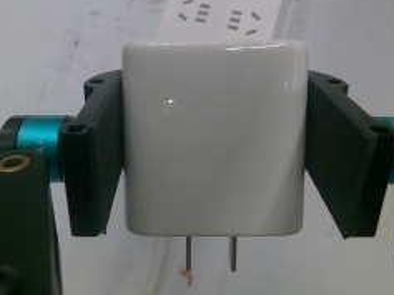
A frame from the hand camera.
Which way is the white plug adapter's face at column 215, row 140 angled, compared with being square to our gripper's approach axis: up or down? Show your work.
Normal (right, down, forward): (0.00, 0.25, -0.97)
Fingers: (-0.04, -0.43, 0.90)
Result: up
